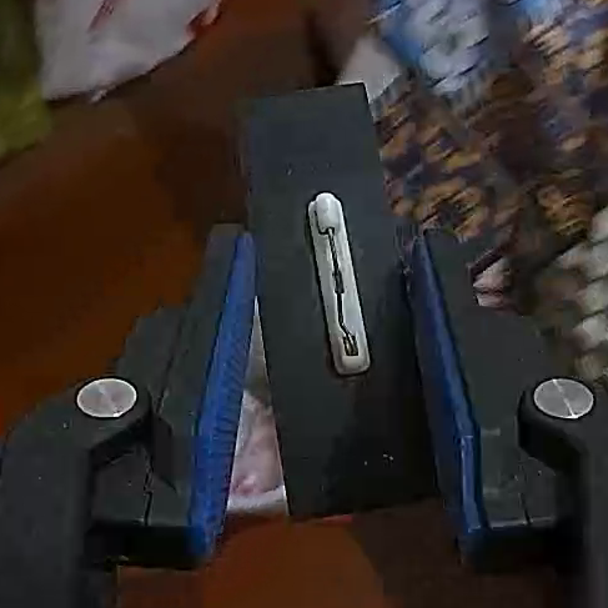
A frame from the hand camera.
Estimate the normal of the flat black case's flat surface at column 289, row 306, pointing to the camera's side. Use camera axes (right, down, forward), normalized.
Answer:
(-0.03, -0.25, -0.97)
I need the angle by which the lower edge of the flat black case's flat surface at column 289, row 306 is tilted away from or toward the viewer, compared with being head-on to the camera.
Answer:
Toward by 14 deg
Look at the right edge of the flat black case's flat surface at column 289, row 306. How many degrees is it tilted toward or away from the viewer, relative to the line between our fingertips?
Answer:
Toward by 1 deg
